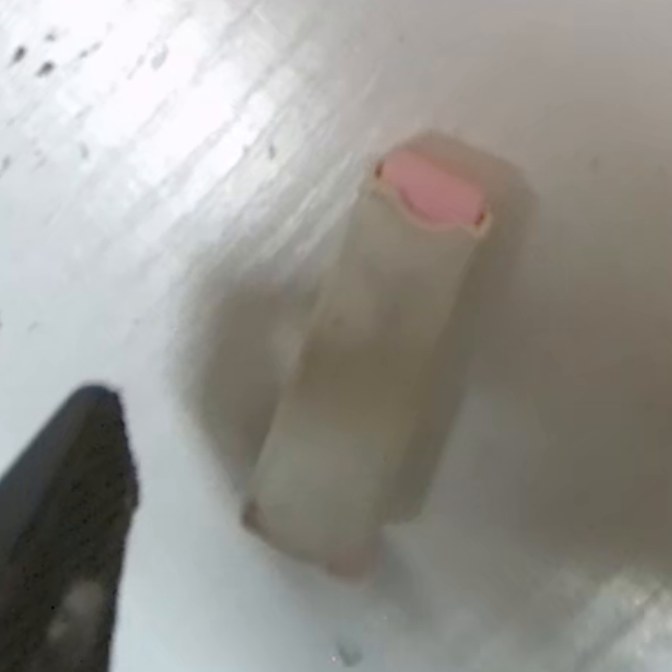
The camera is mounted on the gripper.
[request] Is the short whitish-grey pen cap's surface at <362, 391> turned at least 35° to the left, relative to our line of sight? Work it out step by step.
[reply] Normal (right, down, forward): x=-0.29, y=0.48, z=-0.83
Result: No.
